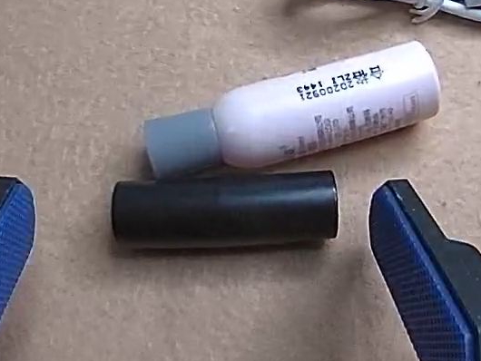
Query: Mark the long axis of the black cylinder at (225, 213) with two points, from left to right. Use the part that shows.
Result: (111, 214) and (338, 207)
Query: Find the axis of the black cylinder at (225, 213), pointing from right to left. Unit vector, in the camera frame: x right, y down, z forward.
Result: (-1.00, 0.04, 0.04)
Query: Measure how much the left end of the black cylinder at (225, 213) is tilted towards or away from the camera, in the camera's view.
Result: away by 4 degrees
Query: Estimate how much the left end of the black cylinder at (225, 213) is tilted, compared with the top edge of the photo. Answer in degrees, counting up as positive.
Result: -2
